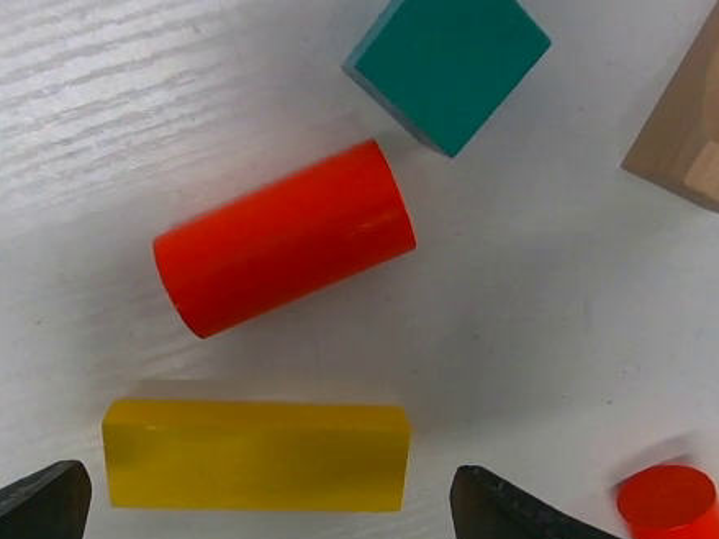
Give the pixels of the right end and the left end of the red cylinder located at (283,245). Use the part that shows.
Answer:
(399,191) and (170,298)
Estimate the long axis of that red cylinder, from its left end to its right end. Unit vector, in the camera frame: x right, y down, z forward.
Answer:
(0.92, -0.40, 0.02)
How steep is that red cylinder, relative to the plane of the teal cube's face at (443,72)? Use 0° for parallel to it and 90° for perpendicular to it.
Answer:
1 degree
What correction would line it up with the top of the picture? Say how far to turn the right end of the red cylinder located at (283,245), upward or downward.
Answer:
Turn it 25 degrees downward
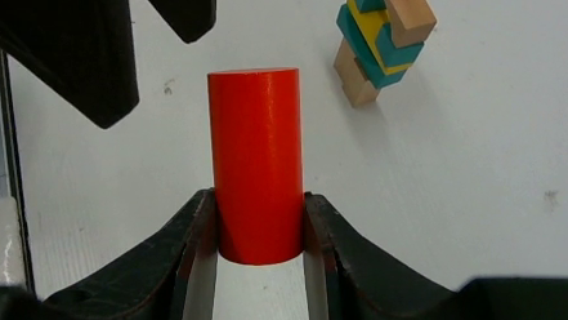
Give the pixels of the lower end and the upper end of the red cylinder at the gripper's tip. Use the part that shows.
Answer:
(262,263) and (252,70)
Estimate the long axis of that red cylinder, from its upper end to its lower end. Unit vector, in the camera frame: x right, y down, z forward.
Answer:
(0.04, 0.98, 0.18)
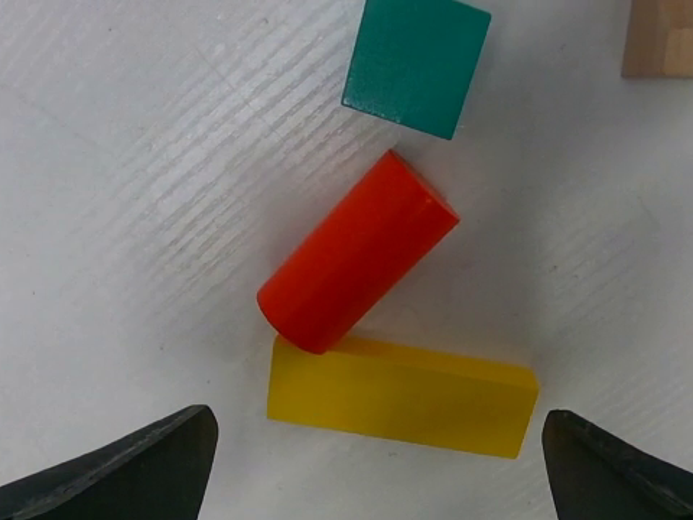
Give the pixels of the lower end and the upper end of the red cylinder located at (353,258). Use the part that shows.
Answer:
(283,336) and (424,179)
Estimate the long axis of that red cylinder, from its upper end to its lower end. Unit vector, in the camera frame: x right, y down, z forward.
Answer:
(-0.65, 0.72, 0.25)
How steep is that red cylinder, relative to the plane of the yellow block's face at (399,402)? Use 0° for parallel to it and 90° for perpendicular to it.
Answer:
1 degree
